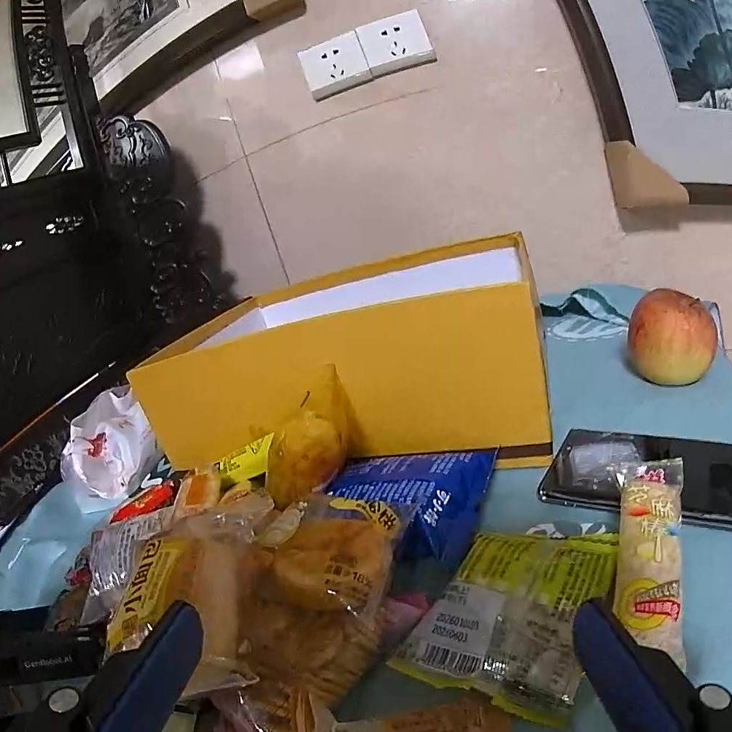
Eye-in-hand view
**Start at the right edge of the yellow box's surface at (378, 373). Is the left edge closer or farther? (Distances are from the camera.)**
farther

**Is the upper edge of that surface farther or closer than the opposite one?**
closer

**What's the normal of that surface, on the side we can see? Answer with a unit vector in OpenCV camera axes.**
[-0.31, 0.43, -0.85]

